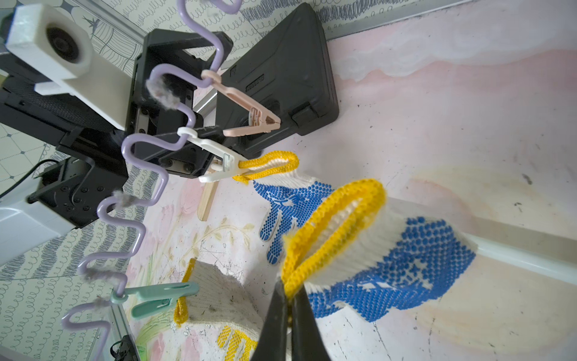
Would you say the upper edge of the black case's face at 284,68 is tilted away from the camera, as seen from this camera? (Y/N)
Y
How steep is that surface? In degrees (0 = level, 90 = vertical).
0 degrees
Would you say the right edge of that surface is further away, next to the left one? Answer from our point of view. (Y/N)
N
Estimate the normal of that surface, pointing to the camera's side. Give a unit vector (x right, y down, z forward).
x=-0.58, y=-0.25, z=-0.77
